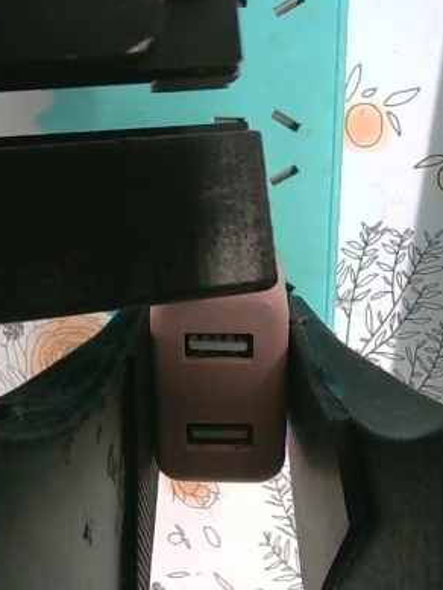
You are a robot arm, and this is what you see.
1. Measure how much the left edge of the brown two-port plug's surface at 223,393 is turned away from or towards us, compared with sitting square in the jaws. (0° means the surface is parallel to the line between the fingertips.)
0°
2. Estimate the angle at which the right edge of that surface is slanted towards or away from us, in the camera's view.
1° towards us
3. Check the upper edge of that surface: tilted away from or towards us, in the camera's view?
towards us
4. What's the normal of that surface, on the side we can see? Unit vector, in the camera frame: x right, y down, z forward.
x=-0.02, y=0.32, z=-0.95
